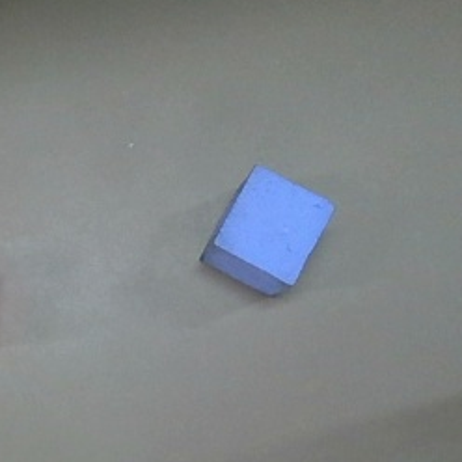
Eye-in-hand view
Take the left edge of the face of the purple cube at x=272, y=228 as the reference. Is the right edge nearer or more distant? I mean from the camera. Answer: More distant
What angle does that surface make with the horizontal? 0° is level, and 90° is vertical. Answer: 0 degrees
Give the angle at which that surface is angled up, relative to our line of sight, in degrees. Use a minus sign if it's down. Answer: 11
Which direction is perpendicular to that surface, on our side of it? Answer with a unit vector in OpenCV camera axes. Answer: x=0.17, y=-0.19, z=-0.97
